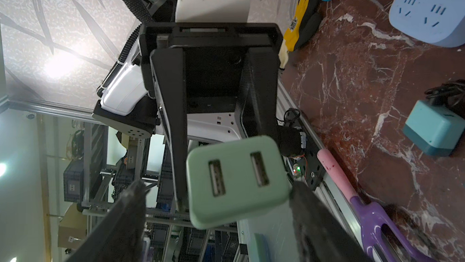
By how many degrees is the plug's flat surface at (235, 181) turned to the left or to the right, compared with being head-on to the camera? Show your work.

Normal (right, down, forward): [0.12, -0.35, -0.93]
Result: right by 8 degrees

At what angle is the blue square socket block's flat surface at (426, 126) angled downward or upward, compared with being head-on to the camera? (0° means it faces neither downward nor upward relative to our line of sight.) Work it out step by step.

Normal (right, down, forward): [-0.98, -0.08, -0.18]
Result: up by 2 degrees

